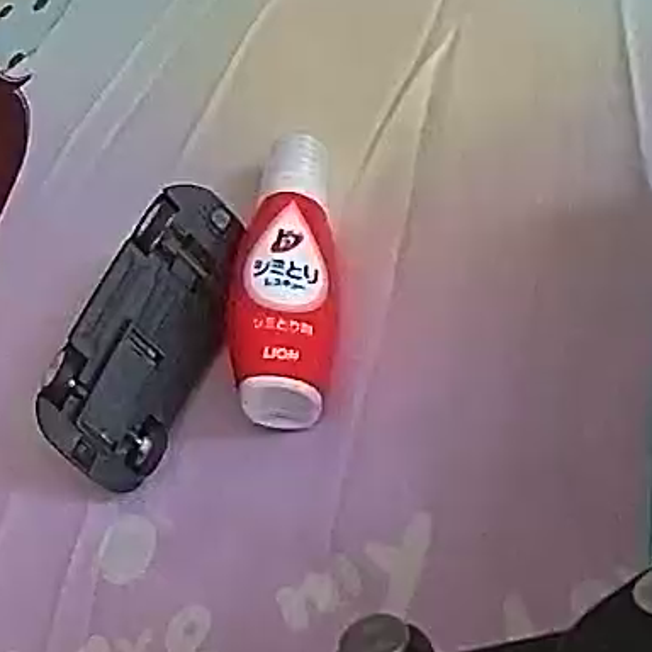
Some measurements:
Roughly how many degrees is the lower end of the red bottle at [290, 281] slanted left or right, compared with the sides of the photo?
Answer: 1° left
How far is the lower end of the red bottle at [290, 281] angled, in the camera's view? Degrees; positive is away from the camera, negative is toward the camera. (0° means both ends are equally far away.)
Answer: -37
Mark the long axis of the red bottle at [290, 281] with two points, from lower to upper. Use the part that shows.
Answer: [292, 429] and [299, 134]
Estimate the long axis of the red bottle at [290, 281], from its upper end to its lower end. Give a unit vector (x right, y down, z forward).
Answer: (-0.01, 0.83, -0.56)
